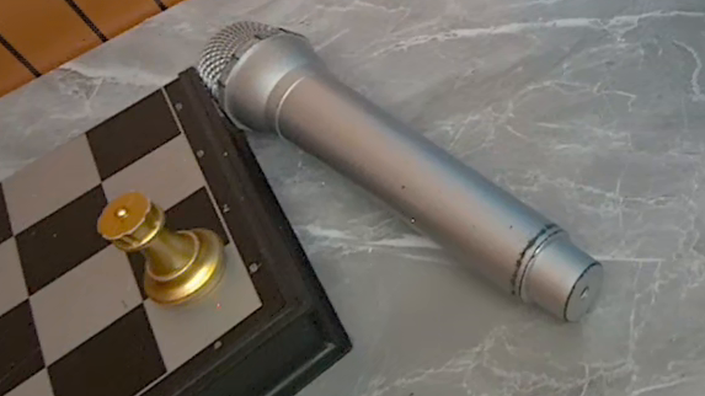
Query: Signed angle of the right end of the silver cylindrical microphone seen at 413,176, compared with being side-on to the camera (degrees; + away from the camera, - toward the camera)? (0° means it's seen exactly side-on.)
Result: -38
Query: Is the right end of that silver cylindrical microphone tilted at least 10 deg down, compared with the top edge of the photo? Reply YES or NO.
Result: YES
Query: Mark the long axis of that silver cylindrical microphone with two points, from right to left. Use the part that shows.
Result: 595,302 and 212,36
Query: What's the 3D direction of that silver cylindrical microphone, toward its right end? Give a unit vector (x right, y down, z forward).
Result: [0.63, 0.48, -0.61]
